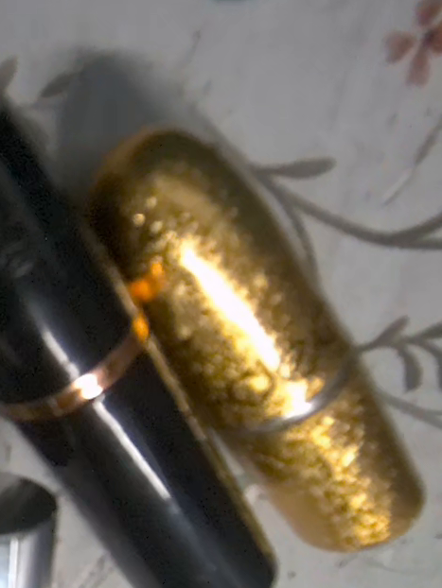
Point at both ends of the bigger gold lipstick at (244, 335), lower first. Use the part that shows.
(385, 542) and (116, 148)
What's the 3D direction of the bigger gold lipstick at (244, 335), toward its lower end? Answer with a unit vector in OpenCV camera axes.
(0.47, 0.71, 0.52)
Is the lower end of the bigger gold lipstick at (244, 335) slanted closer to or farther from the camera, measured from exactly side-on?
farther from the camera
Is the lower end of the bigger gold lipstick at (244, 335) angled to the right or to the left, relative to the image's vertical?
to the right
